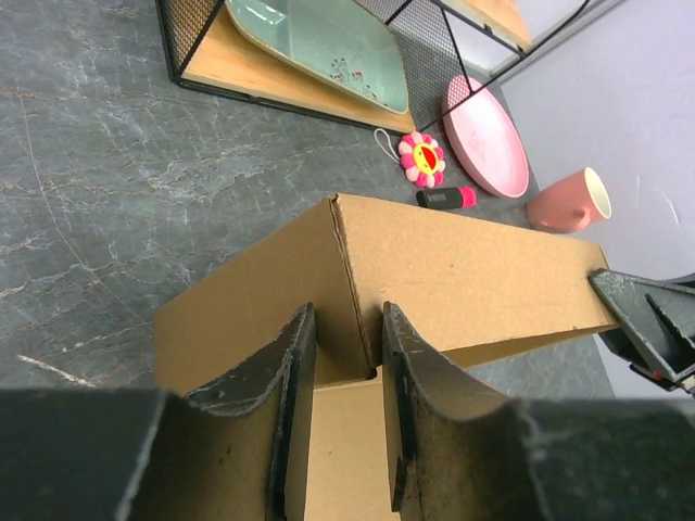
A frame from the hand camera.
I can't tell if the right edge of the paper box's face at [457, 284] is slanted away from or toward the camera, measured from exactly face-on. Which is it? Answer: Away.
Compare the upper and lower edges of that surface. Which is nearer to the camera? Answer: Lower.
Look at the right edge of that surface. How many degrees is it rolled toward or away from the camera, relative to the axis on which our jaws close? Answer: Away by 41 deg.
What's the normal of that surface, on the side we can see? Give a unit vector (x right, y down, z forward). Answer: (0.65, -0.27, -0.71)
